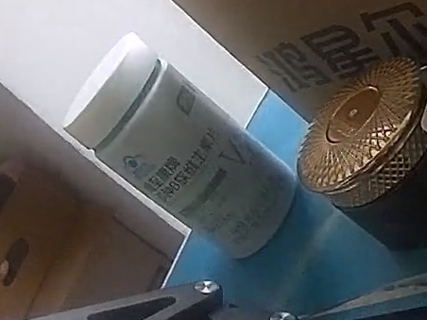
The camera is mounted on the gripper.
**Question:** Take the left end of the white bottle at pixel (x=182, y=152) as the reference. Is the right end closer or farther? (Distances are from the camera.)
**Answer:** farther

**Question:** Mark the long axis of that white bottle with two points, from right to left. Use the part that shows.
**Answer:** (x=274, y=233) and (x=95, y=69)

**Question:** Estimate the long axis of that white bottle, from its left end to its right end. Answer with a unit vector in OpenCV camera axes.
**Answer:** (0.72, 0.62, 0.32)

